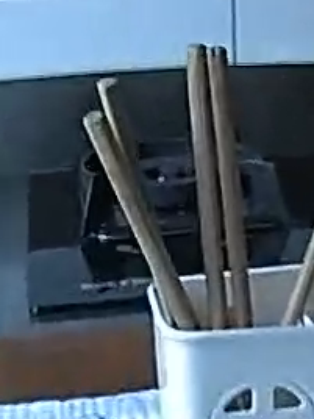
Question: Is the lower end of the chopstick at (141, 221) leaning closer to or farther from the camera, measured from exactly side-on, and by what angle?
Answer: 34° farther

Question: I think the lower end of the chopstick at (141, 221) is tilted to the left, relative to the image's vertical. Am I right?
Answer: no

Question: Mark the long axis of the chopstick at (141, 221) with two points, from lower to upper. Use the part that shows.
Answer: (189, 331) and (92, 111)

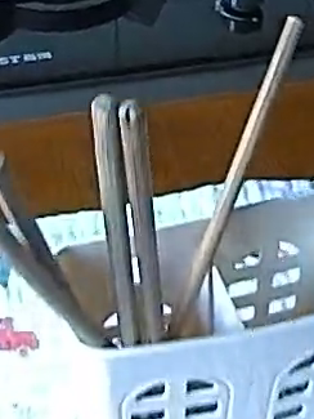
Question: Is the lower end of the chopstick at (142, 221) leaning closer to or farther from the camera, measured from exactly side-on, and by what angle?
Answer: 50° farther

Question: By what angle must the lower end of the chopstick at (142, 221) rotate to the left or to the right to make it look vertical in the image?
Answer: turn it 5° left

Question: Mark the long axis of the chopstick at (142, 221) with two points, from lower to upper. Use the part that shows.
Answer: (154, 343) and (132, 99)

